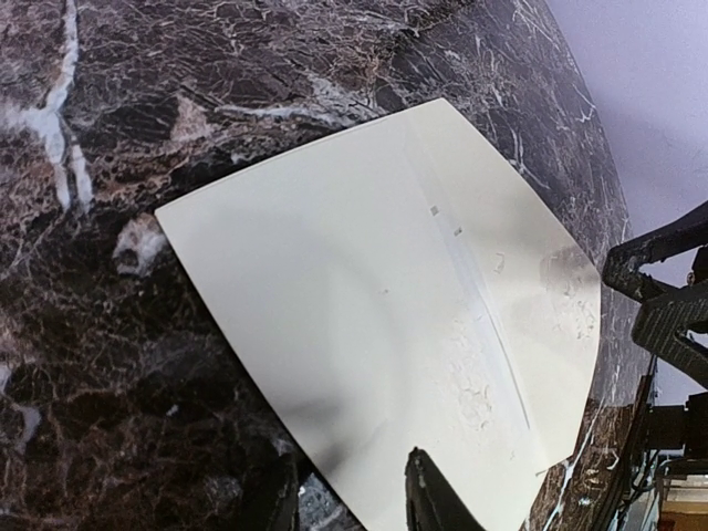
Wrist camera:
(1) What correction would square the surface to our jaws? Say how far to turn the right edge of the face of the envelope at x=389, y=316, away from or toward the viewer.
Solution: Turn it 36 deg toward the viewer
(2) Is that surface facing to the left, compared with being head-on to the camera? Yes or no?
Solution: No
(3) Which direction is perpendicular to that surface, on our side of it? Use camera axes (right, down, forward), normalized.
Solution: (0.60, -0.15, -0.79)
